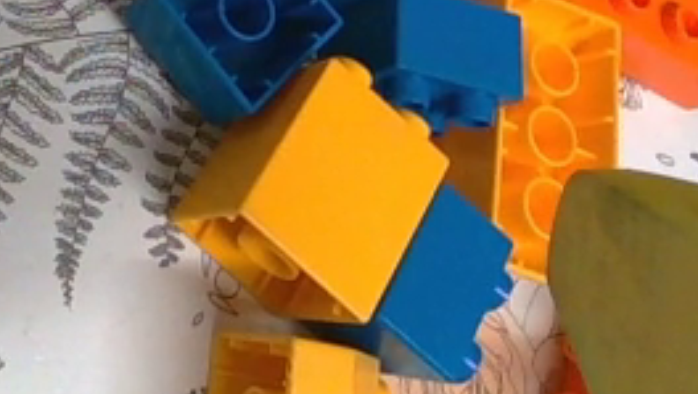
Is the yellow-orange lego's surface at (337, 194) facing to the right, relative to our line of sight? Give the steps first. Normal (right, down, forward): x=0.54, y=-0.11, z=-0.84
Result: Yes.
